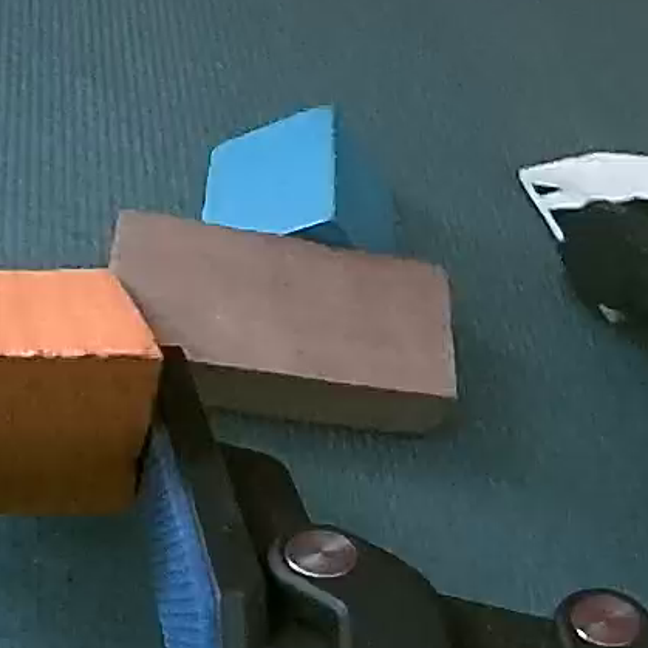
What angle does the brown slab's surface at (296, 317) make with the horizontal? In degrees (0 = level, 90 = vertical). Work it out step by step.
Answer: Normal (right, down, forward): x=0.32, y=-0.40, z=-0.86
Up: x=0.30, y=-0.54, z=-0.79
Result: 9°
